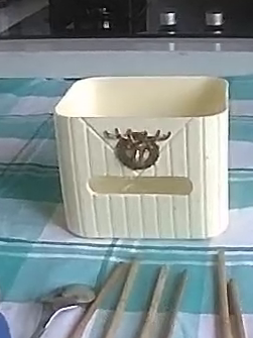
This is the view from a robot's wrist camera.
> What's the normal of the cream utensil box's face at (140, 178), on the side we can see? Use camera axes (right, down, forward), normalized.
x=-0.15, y=0.43, z=-0.89
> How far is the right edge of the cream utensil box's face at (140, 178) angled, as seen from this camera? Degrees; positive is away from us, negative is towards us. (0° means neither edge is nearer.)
-8
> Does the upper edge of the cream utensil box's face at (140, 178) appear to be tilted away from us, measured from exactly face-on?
nope
